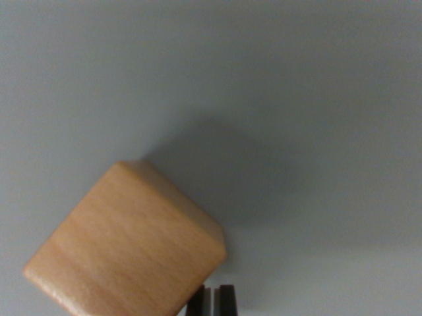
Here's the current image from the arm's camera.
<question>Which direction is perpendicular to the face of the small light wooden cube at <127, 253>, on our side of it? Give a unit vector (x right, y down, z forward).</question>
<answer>(0.03, -0.04, -1.00)</answer>
